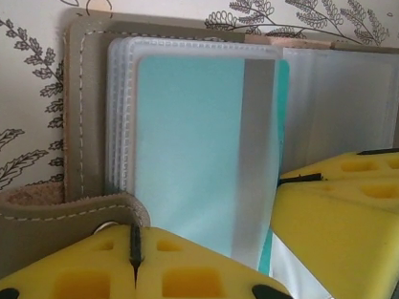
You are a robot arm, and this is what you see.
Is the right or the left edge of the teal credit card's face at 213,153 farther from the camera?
The right edge
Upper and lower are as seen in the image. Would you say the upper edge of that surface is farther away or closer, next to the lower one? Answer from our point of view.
Closer
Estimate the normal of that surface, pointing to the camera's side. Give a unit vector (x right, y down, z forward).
[0.62, 0.22, -0.76]
